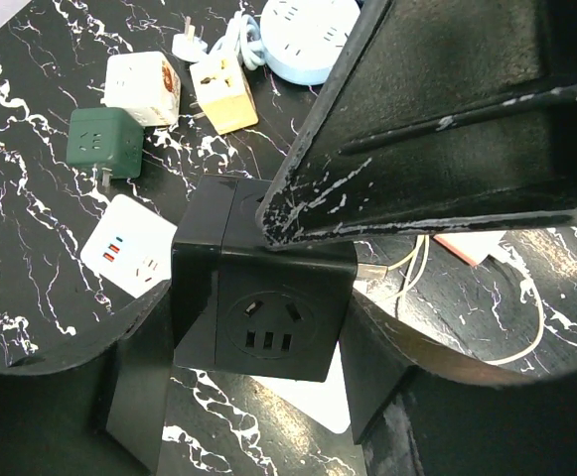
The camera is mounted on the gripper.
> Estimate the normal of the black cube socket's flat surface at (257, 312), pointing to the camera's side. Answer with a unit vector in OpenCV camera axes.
[-0.01, 0.49, -0.87]
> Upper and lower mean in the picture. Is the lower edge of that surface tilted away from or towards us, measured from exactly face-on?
away
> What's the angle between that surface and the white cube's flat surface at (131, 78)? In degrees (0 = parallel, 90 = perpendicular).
37 degrees
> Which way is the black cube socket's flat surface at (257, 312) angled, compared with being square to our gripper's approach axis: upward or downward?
up
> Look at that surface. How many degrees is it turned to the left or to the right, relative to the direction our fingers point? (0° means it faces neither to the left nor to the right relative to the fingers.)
3 degrees left
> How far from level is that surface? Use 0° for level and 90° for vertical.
39 degrees
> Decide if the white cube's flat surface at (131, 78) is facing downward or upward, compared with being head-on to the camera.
up
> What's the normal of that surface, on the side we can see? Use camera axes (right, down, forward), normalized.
[-0.07, -0.13, -0.99]
